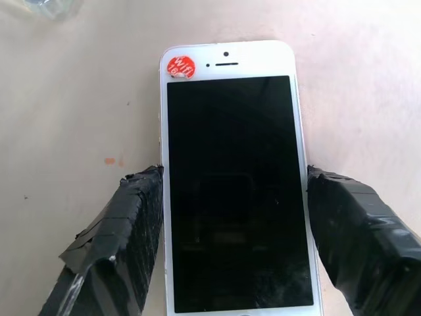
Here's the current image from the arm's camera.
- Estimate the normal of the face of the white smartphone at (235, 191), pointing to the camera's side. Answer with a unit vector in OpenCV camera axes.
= [-0.01, -0.21, -0.98]
